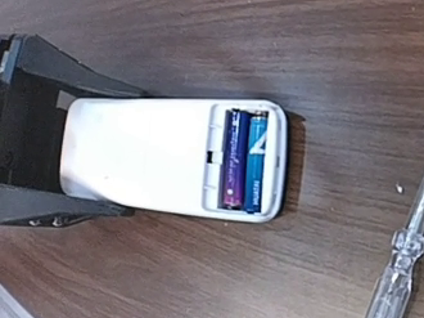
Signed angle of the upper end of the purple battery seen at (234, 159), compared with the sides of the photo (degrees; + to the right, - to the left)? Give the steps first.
Ends: upper (239, 110); lower (230, 209)
Result: 5
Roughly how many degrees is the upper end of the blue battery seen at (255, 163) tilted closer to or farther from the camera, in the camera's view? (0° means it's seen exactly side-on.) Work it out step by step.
Ends: upper (260, 113); lower (251, 213)
Axis, lower to upper (right, down, forward): x=0.11, y=-0.99, z=0.07
Result: farther from the camera by 4 deg
